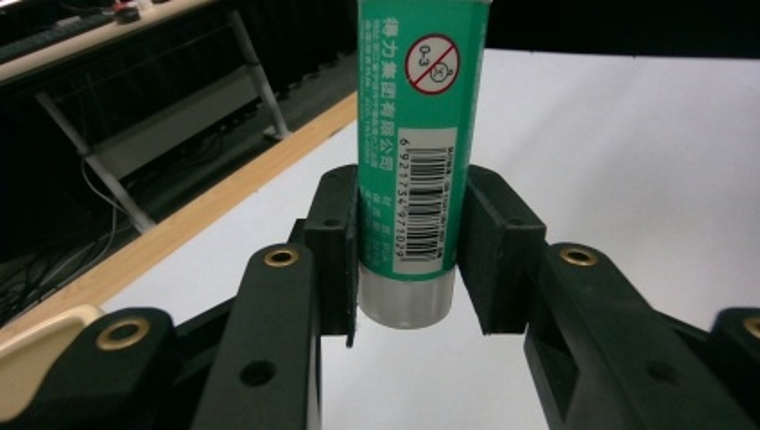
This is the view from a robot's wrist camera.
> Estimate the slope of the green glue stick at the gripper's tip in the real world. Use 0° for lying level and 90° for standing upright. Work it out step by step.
Ends: upper (417, 0); lower (404, 327)
Axis, lower to upper (right, down, forward): (0.00, -0.90, -0.44)
Up: (-0.22, -0.74, -0.63)
Result: 71 degrees
